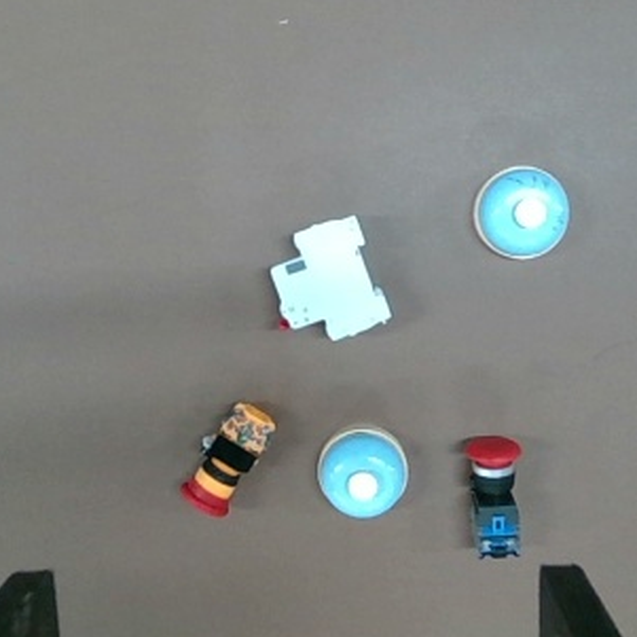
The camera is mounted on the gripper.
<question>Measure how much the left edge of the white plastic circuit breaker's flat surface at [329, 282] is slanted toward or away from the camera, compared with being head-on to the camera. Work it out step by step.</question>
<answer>Normal (right, down, forward): (-0.06, 0.13, -0.99)
Result: away by 3°</answer>
